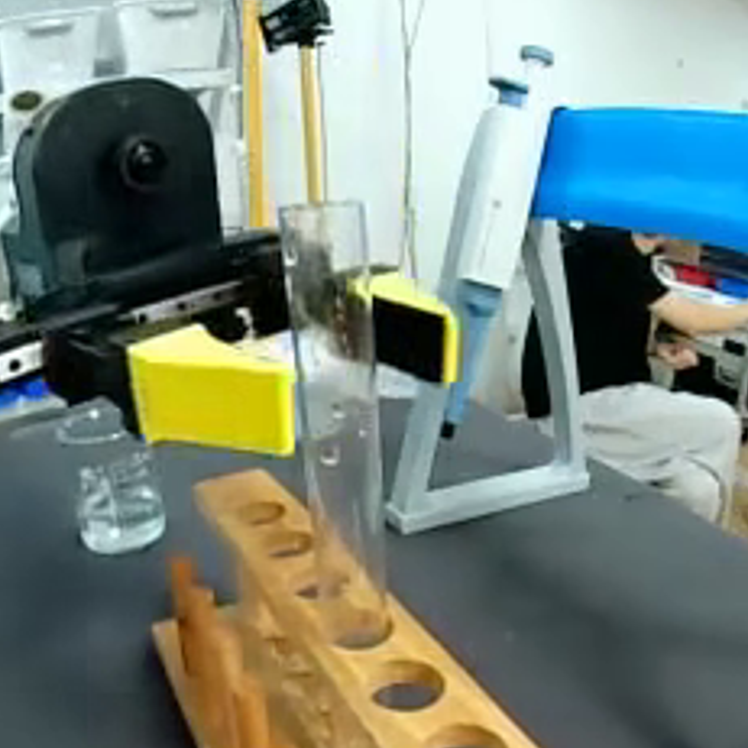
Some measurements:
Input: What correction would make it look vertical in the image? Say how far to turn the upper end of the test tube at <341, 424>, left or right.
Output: turn it 5° right
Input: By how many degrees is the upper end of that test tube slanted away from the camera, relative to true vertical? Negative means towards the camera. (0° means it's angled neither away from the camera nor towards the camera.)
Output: 0
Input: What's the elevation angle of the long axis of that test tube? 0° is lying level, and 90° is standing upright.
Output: 88°
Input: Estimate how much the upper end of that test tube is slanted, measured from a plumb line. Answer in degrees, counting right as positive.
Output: -2
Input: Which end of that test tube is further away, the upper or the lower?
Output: the lower end
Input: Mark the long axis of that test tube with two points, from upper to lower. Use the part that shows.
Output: <320, 203> and <358, 646>
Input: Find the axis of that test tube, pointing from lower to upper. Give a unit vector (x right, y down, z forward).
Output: (-0.06, -0.96, -0.27)
